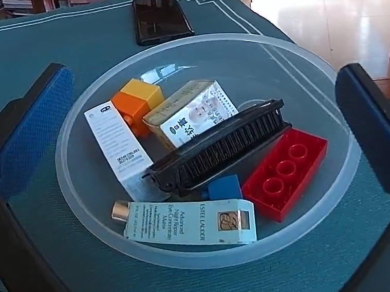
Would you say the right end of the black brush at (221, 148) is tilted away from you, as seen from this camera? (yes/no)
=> Yes
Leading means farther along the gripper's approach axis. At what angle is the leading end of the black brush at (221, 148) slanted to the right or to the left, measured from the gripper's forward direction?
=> 55° right
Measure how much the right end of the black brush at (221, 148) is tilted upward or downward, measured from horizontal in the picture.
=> 31° up
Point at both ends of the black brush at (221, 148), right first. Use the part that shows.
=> (286, 106) and (153, 185)
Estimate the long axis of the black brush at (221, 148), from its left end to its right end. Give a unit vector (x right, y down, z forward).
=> [0.82, -0.48, 0.31]
